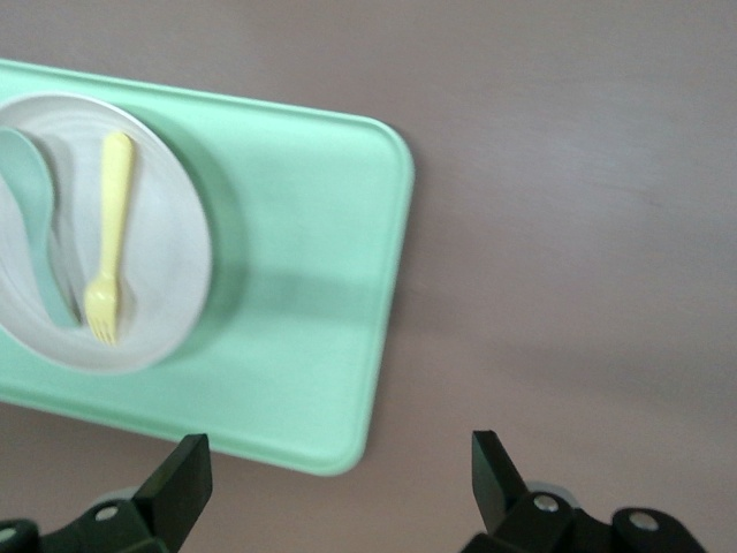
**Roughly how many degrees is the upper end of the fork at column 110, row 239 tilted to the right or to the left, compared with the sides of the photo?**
To the right by 6 degrees.

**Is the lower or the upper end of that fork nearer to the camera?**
The upper end.

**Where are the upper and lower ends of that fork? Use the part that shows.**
column 122, row 132 and column 99, row 345

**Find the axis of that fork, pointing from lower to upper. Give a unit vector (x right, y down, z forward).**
[0.24, -0.94, -0.24]

